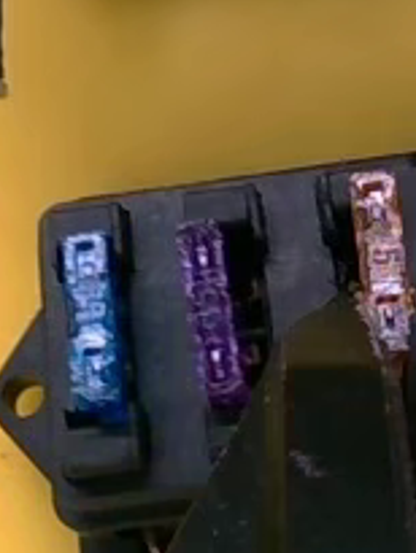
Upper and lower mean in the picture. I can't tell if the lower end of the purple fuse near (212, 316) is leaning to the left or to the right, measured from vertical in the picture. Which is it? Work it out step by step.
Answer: Ends: lower (230, 412); upper (195, 221)
Result: right
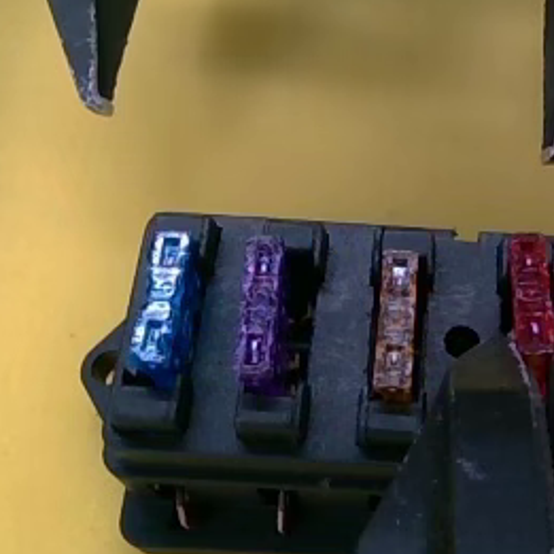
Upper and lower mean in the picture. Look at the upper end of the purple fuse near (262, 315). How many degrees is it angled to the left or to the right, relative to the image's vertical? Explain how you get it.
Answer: Ends: upper (264, 236); lower (261, 394)
Result: 1 degree right
